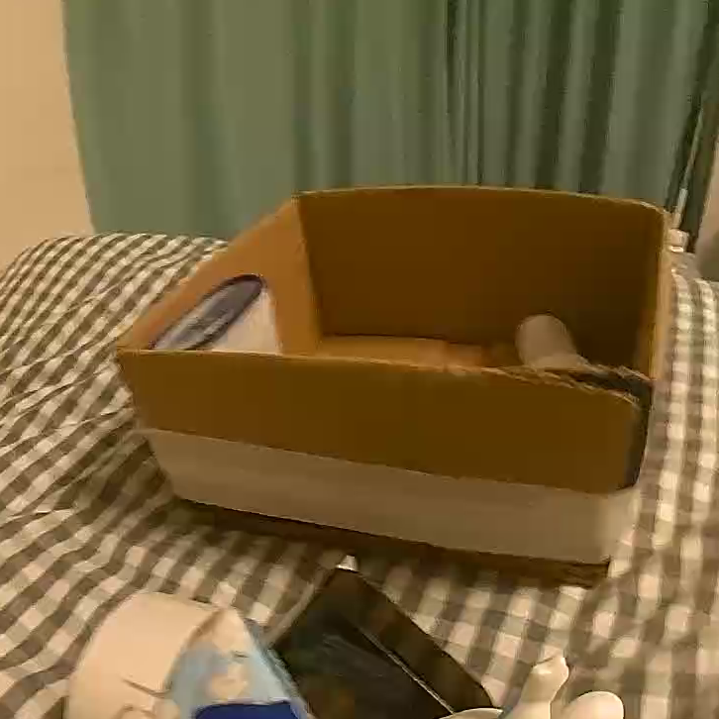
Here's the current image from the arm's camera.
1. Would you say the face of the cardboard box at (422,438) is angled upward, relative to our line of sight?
No
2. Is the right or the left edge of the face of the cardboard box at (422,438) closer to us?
Right
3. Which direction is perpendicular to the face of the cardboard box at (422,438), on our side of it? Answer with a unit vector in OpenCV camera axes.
x=-0.35, y=0.54, z=-0.76
